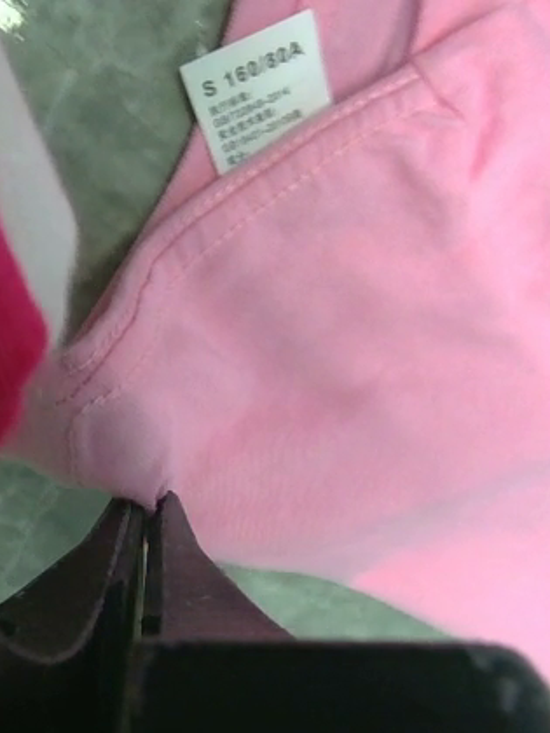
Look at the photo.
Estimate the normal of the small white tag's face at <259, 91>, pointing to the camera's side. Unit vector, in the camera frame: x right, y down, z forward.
[0.41, 0.40, -0.82]
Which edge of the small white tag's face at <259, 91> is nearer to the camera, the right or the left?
The left edge.
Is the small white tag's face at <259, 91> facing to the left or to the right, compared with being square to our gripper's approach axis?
To the right.
